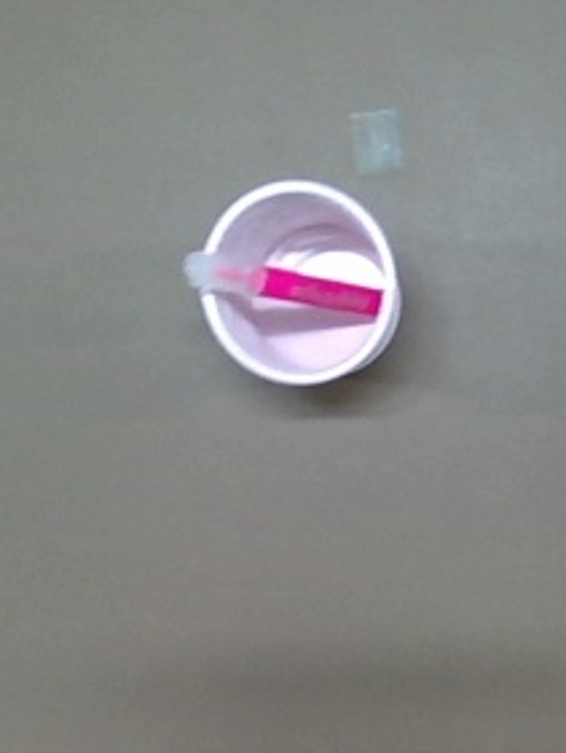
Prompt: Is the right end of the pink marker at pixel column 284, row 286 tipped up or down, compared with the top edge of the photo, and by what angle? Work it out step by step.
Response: Ends: right column 381, row 304; left column 183, row 267
Result: Down by 10 deg.

